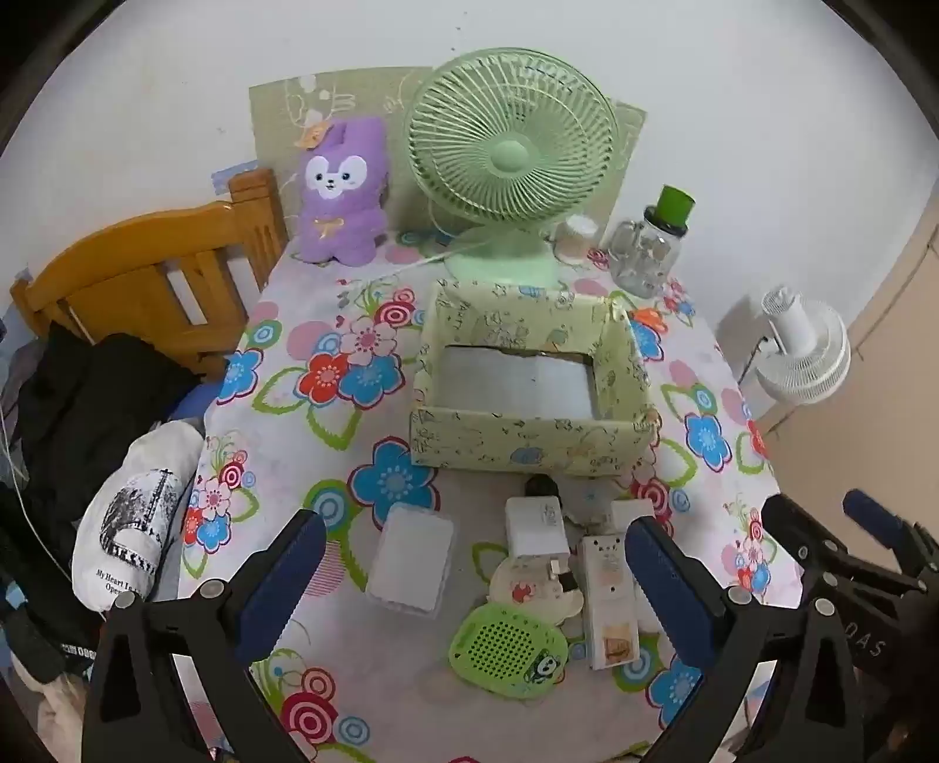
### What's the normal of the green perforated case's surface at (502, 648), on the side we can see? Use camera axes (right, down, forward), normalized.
x=0.01, y=-0.45, z=-0.89

